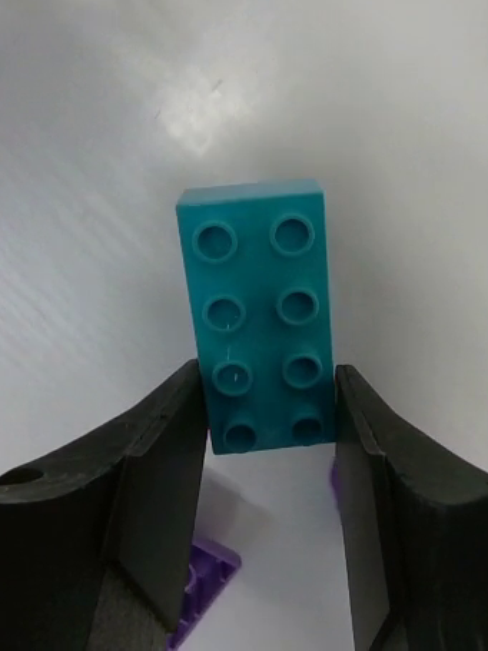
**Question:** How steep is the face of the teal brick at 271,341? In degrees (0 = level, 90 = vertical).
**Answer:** 7 deg

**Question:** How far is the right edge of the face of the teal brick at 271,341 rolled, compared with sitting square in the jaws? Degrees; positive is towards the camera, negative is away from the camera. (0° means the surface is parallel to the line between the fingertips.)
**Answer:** -5

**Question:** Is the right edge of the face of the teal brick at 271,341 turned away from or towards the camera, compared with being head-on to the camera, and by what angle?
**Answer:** 3 deg away

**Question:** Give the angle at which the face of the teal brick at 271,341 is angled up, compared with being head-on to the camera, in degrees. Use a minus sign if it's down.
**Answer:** -24

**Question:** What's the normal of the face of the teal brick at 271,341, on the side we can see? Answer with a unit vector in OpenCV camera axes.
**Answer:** (0.00, 0.38, -0.92)

